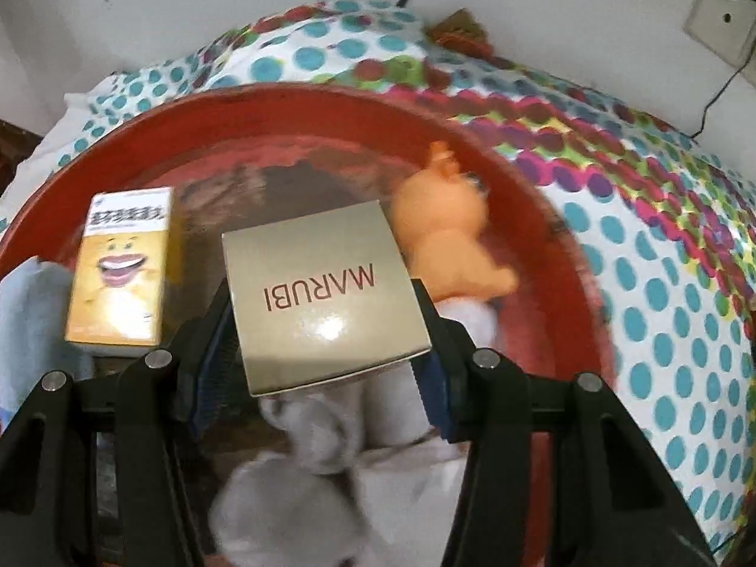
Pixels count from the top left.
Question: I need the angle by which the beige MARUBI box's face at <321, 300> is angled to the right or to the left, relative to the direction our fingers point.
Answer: 2 degrees right

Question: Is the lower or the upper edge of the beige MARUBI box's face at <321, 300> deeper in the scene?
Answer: upper

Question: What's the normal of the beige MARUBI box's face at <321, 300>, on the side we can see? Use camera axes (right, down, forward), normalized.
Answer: (0.17, -0.28, -0.94)

